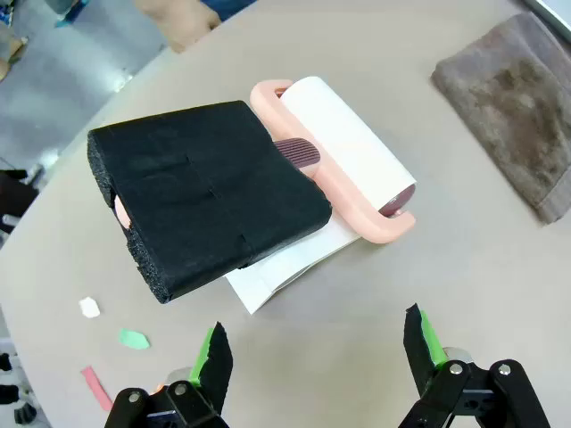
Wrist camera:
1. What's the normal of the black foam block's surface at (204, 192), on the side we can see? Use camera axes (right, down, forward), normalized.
[0.40, -0.52, -0.75]
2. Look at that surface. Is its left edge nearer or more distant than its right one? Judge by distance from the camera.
nearer
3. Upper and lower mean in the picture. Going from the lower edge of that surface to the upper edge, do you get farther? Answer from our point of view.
yes
